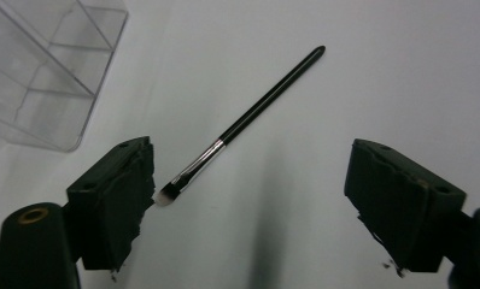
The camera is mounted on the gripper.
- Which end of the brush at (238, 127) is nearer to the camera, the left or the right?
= left
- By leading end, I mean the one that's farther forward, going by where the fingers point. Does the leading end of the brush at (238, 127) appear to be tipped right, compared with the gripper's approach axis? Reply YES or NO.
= YES
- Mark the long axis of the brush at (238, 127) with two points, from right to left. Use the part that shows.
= (323, 46) and (157, 203)
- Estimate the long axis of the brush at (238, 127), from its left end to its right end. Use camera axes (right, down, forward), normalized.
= [0.70, -0.68, 0.21]
